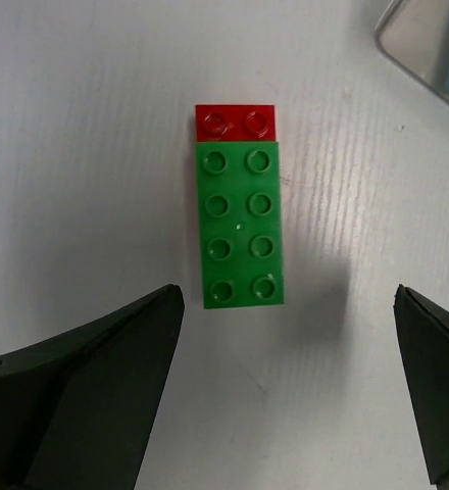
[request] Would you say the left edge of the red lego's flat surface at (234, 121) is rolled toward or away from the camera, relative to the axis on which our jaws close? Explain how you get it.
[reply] Normal (right, down, forward): [-0.04, -0.20, -0.98]
Line between the fingertips: [0.98, 0.01, -0.20]
Result: Toward the camera
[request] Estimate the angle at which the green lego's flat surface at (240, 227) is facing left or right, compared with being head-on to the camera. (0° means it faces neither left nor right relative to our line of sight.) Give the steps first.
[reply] Normal (right, down, forward): [-0.04, 0.06, -1.00]
Result: 0 degrees
